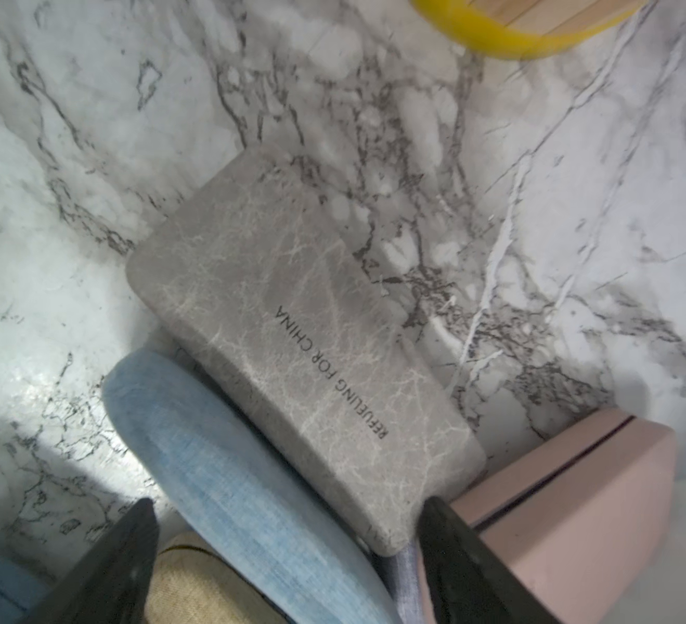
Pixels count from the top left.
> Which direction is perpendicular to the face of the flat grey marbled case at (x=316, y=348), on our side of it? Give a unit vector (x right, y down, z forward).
(0.35, 0.19, -0.92)
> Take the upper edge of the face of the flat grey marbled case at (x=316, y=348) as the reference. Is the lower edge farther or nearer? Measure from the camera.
Farther.
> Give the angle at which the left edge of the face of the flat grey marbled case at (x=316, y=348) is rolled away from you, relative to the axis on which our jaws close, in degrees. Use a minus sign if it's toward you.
-11
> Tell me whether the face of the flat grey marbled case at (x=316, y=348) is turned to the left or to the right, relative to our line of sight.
Right.
